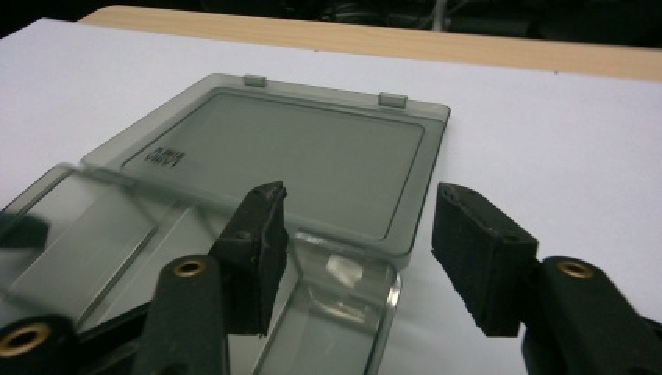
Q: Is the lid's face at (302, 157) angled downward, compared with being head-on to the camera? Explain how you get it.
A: Normal (right, down, forward): (-0.10, -0.64, -0.76)
Result: no
